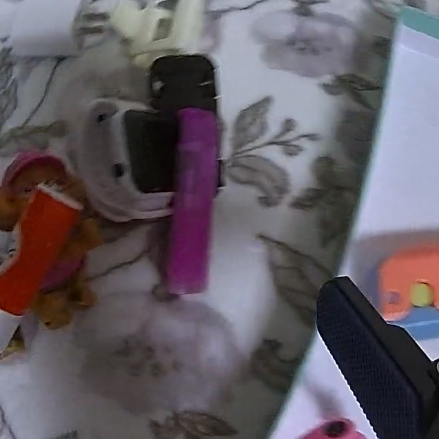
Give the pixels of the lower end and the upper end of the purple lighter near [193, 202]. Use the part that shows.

[182, 295] and [202, 108]

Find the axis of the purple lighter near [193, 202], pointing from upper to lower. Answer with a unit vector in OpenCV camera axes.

[-0.10, 0.99, 0.00]

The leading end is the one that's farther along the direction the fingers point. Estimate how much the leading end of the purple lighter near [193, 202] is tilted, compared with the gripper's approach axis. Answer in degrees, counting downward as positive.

-68

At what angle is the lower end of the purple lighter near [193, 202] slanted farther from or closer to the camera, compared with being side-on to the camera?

2° closer to the camera

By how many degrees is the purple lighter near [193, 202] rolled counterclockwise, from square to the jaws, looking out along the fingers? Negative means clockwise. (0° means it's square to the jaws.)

-7

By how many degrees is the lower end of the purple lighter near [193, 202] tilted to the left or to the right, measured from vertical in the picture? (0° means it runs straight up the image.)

6° to the left

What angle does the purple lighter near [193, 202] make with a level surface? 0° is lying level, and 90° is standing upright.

19°

